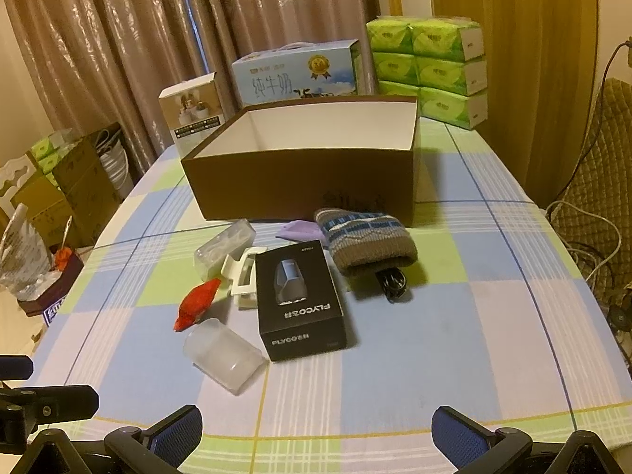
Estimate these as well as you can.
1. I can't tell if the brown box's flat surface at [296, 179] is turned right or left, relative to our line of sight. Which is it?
left
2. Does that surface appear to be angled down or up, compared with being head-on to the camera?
down
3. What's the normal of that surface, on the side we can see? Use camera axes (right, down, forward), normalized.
x=-0.28, y=0.63, z=-0.73
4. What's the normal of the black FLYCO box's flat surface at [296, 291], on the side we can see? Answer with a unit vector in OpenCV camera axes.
x=-0.16, y=-0.80, z=-0.58
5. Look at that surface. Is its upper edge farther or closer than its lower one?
farther
